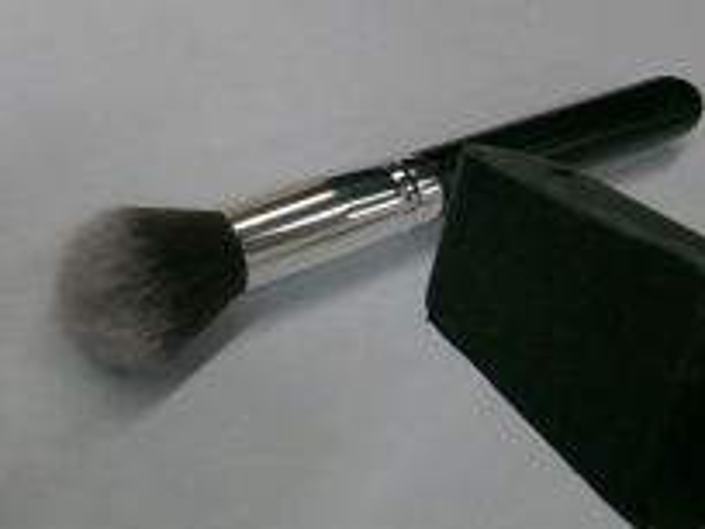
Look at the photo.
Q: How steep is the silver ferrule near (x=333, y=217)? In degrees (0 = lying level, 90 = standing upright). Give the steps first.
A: Ends: right (x=441, y=184); left (x=234, y=247)
Axis, left to right (right, down, forward): x=0.79, y=-0.27, z=0.55
Up: x=0.27, y=-0.51, z=-0.81
Result: 5 degrees.
